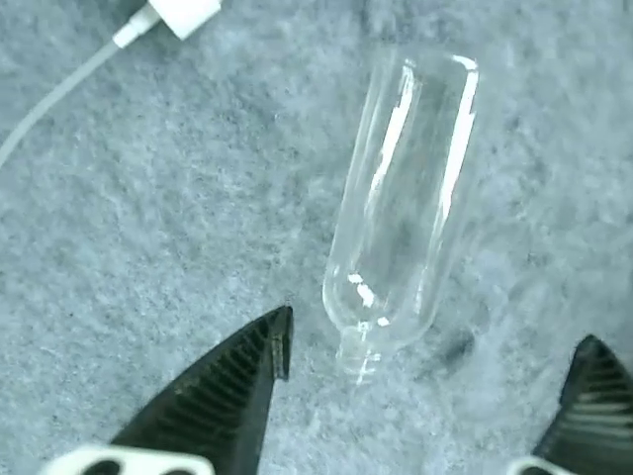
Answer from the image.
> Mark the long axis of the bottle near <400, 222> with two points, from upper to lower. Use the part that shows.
<436, 51> and <366, 384>
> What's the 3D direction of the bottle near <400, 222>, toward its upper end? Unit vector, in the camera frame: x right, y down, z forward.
(0.16, -0.96, -0.22)
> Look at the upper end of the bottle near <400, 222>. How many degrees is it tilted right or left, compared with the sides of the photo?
Right by 12°
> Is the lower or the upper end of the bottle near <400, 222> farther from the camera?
Lower
